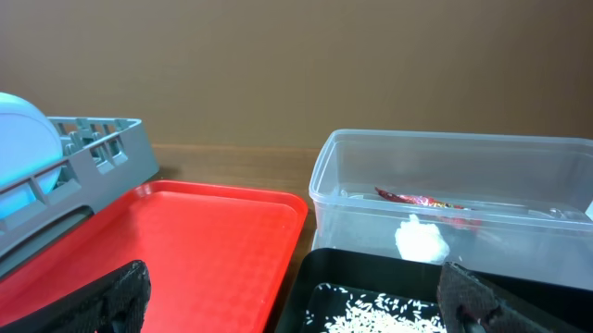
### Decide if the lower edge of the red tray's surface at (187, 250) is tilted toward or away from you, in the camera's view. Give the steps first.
Normal (right, down, forward): (-0.06, -0.89, -0.46)
Result: toward

